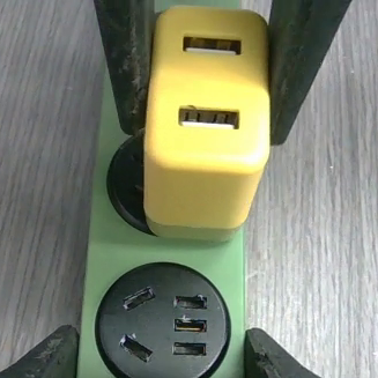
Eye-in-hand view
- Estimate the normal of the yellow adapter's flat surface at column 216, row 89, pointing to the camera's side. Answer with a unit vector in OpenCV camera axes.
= x=0.07, y=-0.42, z=-0.91
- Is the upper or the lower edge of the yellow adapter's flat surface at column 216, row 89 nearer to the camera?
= lower
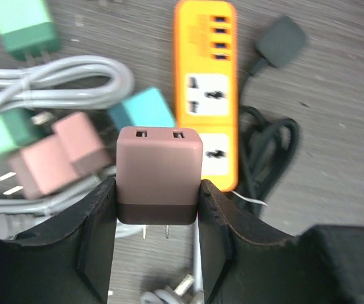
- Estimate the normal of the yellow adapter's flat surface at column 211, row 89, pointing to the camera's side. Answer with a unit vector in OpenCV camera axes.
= x=0.20, y=0.02, z=-0.98
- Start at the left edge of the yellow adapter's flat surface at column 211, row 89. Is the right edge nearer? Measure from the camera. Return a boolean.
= false
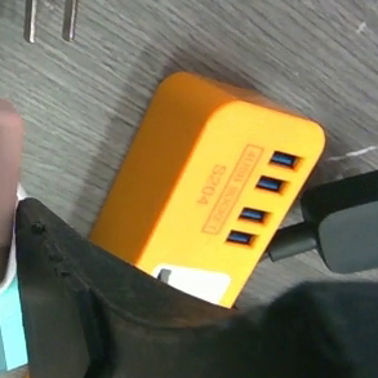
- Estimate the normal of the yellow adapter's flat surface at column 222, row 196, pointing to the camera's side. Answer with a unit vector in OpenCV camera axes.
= x=0.53, y=0.46, z=-0.71
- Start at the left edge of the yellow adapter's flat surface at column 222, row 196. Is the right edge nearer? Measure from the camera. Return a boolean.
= false
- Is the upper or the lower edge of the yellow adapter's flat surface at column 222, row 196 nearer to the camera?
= upper
